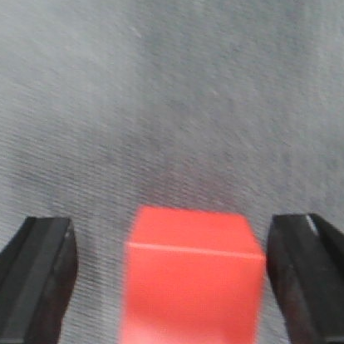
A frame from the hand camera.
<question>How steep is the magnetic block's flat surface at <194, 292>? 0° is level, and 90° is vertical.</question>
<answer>5 degrees</answer>
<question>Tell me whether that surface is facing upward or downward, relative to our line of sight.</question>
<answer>down</answer>
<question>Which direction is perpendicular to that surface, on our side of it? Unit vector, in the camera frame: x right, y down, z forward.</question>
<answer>(-0.08, 0.17, -0.98)</answer>
